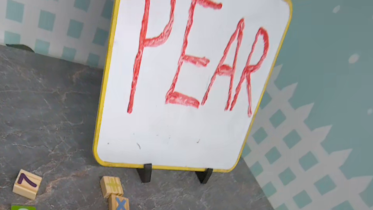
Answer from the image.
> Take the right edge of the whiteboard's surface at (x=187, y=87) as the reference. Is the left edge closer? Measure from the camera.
Yes.
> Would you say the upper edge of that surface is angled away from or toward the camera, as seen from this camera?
Toward.
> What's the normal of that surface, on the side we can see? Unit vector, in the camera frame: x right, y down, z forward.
x=0.69, y=0.18, z=-0.70
